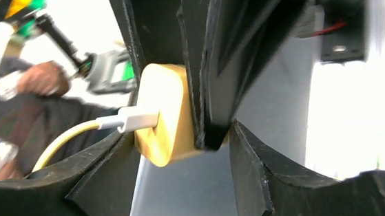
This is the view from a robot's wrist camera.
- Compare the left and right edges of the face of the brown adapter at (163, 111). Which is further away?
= left
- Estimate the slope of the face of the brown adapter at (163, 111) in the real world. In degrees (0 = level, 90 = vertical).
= 22°
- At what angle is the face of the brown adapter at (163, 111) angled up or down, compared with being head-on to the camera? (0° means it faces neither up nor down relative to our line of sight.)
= down by 7°
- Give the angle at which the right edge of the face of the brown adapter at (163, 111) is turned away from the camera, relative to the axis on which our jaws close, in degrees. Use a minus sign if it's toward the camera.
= -36
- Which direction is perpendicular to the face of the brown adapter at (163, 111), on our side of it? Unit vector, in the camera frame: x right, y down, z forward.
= (-0.61, 0.08, -0.79)
